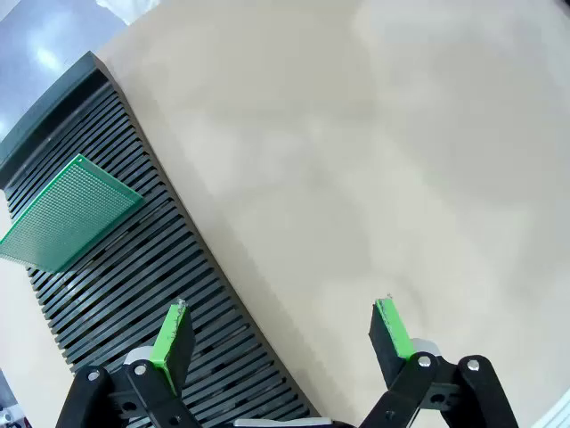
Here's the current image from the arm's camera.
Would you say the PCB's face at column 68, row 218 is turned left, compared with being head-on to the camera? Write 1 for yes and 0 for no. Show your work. Normal (right, down, forward): [0.52, 0.76, -0.38]
Result: 0
